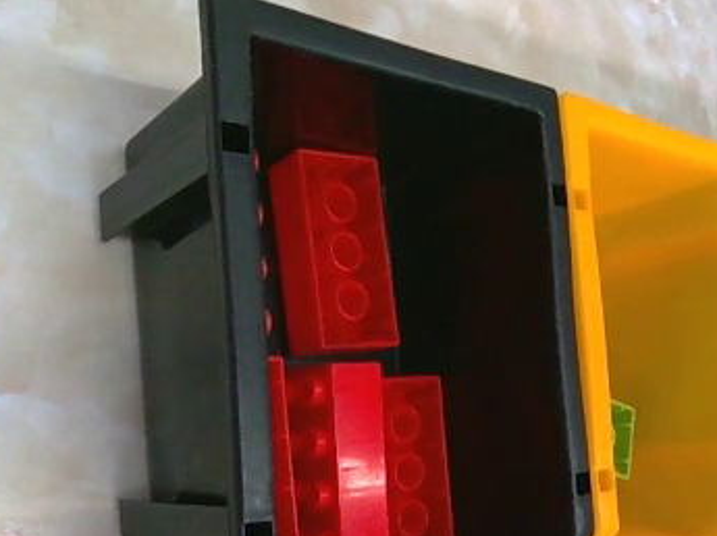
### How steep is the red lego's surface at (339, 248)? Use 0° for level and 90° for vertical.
1 deg

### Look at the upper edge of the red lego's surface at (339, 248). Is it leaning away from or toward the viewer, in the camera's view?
away

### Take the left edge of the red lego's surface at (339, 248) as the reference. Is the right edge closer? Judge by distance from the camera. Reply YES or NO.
NO

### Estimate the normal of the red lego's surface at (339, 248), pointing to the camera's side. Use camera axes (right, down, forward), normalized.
[0.57, -0.19, -0.80]

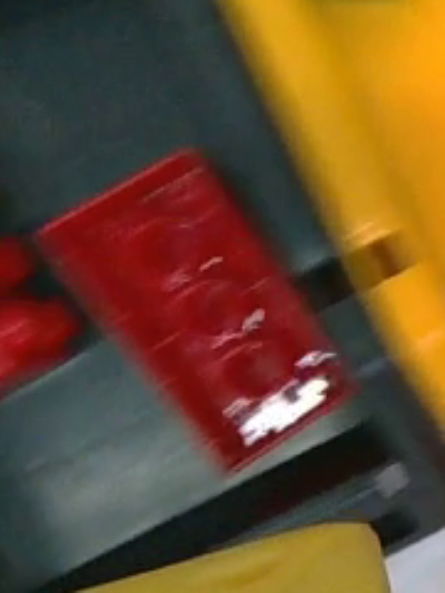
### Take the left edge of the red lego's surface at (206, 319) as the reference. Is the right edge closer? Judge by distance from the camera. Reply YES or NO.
YES

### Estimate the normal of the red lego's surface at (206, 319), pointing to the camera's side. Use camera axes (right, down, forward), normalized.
[-0.27, 0.07, -0.96]

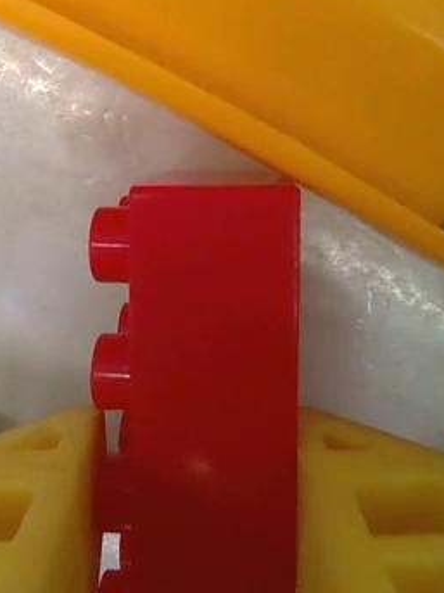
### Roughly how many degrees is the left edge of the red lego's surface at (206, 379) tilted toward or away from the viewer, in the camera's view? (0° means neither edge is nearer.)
away by 4 deg

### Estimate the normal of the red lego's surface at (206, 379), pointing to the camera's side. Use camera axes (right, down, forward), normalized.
[-0.05, 0.17, -0.98]

